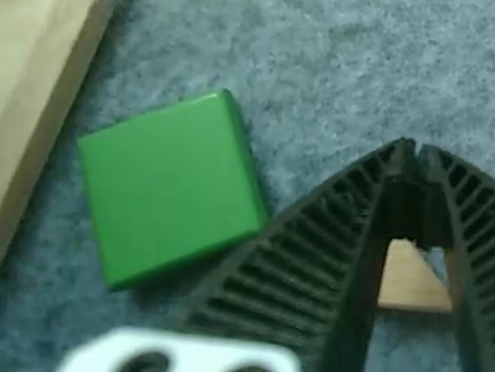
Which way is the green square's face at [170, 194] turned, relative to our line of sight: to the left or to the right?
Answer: To the left
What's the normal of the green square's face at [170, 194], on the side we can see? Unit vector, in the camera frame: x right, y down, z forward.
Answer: x=-0.32, y=-0.08, z=-0.94
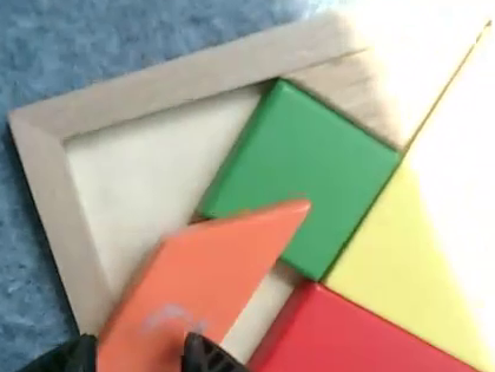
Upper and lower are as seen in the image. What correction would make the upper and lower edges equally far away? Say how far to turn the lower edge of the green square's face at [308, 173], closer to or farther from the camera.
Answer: Turn it closer to the camera by 6 degrees
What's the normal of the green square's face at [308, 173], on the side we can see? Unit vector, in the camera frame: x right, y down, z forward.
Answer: x=0.24, y=0.11, z=-0.96
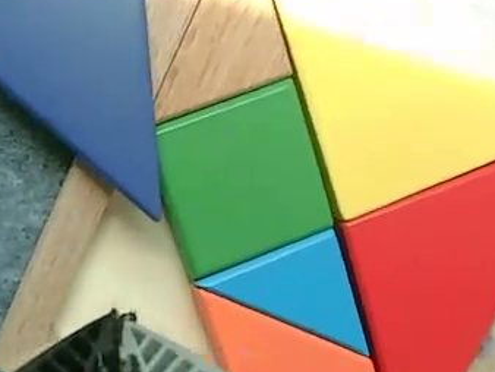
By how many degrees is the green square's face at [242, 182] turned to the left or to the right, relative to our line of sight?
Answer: To the right by 16 degrees
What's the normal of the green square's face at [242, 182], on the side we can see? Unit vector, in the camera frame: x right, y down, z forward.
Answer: x=0.28, y=0.13, z=-0.95
